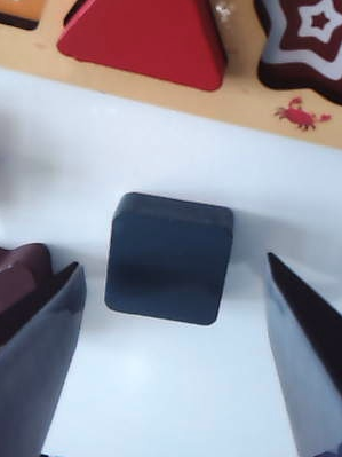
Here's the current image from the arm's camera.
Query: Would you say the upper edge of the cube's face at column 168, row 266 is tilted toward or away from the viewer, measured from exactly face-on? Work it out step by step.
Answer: Normal (right, down, forward): (-0.10, 0.47, -0.88)
Result: Toward
